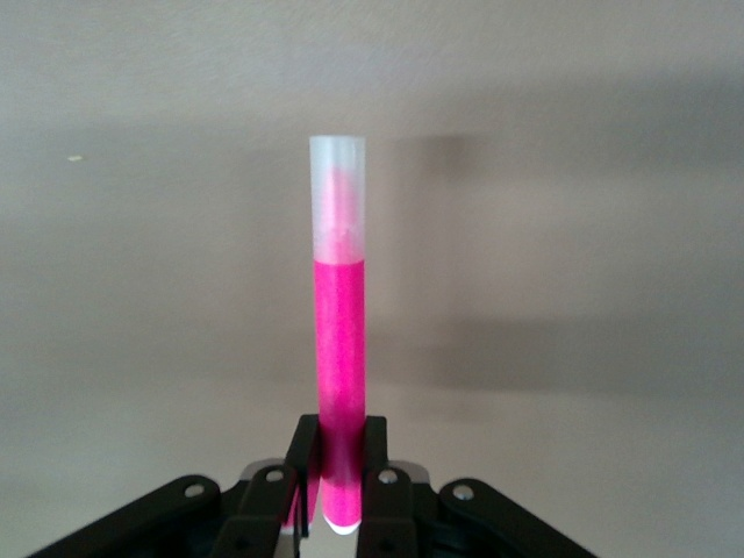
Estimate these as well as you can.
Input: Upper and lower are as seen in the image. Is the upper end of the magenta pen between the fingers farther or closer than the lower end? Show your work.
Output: Ends: upper (338, 136); lower (343, 533)
Axis, lower to upper (right, down, forward): x=0.01, y=-0.97, z=-0.22
Result: closer
